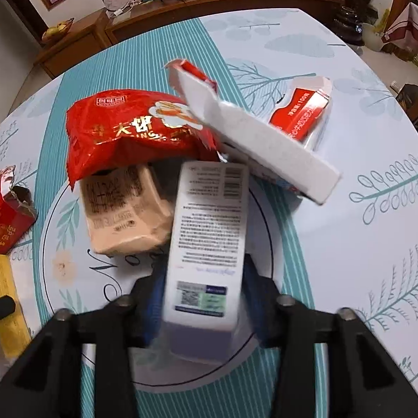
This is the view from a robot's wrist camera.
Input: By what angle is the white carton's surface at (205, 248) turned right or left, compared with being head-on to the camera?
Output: 7 degrees left
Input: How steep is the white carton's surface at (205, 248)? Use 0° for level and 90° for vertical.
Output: 2 degrees
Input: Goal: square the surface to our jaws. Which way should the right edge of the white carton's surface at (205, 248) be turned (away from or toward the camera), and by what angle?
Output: Turn it 7 degrees away from the camera
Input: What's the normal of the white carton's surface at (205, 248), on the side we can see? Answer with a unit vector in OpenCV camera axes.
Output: x=-0.10, y=-0.26, z=-0.96
